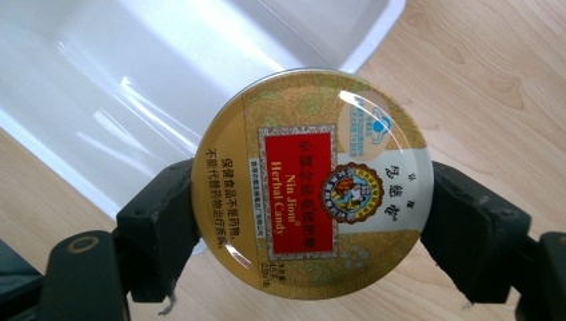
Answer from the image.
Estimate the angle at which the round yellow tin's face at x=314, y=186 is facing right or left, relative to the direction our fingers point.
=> 1° left
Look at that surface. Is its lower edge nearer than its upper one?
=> no
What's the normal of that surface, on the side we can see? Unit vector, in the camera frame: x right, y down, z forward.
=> x=-0.01, y=0.21, z=-0.98
